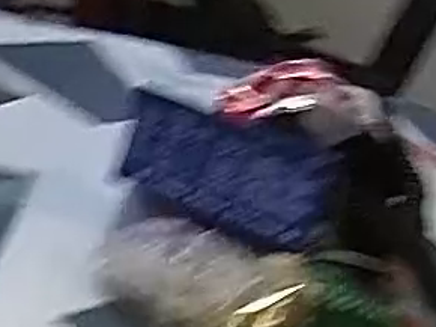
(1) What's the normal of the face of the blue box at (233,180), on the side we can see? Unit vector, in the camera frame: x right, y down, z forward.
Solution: x=0.05, y=-0.11, z=-0.99
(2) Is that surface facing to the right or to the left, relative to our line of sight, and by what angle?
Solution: 4 degrees right.
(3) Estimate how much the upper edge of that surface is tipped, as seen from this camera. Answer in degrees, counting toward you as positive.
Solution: -5
